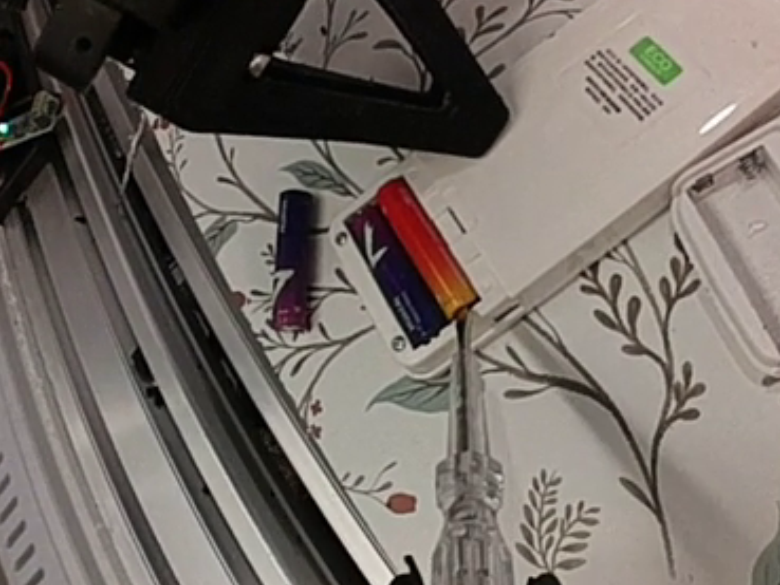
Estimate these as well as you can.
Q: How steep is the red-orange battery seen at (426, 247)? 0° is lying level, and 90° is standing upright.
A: 2 deg
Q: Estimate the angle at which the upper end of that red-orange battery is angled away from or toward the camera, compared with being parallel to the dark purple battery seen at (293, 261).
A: 7 deg away from the camera
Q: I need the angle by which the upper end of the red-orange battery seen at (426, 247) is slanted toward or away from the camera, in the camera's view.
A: 28 deg away from the camera
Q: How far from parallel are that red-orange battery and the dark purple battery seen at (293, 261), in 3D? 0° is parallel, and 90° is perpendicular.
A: 29 deg
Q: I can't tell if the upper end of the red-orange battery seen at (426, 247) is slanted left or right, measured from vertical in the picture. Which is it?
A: left
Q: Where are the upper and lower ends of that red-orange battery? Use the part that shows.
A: (386, 183) and (466, 311)
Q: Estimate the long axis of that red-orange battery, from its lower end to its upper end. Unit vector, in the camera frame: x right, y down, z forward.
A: x=-0.45, y=-0.78, z=0.43
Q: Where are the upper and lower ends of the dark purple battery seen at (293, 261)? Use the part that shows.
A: (298, 190) and (290, 332)
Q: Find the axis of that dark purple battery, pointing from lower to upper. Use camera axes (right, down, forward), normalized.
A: x=0.00, y=-0.96, z=0.29
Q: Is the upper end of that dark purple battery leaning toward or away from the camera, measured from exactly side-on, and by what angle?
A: 20 deg away from the camera
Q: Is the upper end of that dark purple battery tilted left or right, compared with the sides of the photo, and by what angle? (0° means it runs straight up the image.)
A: 3 deg right
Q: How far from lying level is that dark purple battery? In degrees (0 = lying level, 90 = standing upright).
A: 0 deg
